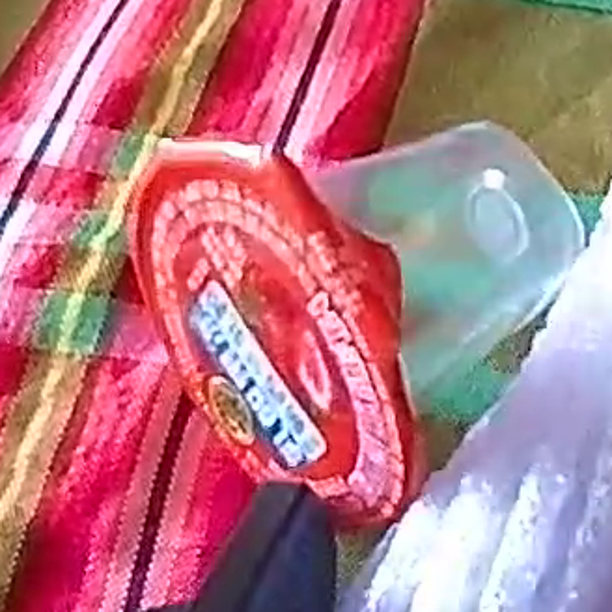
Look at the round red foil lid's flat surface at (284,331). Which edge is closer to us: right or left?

right

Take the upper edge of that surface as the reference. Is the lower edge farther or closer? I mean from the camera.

farther

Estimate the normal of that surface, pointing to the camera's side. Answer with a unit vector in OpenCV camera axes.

[-0.57, 0.40, -0.71]

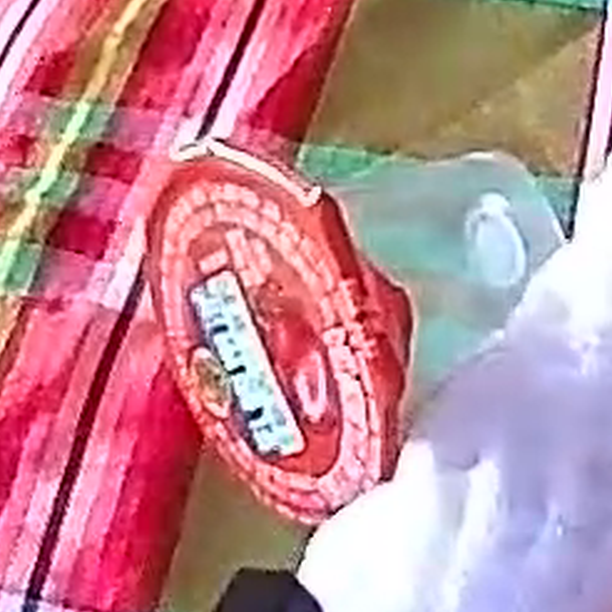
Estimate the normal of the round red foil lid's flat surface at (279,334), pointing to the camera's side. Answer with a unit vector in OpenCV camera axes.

[-0.80, 0.29, -0.53]

